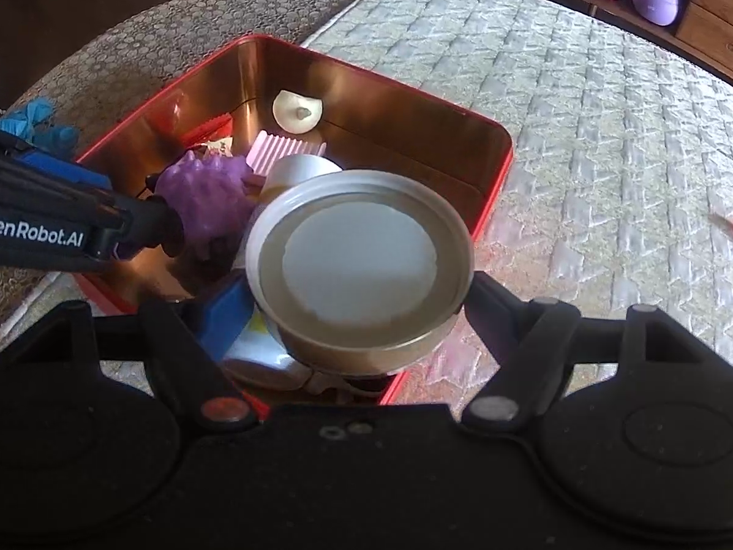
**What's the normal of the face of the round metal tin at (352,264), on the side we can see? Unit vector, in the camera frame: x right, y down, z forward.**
(0.02, -0.49, -0.87)

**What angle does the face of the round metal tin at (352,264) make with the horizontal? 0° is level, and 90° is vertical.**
3°

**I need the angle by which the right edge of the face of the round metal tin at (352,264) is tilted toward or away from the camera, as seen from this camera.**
0°

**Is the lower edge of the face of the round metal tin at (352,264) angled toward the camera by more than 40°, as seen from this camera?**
No

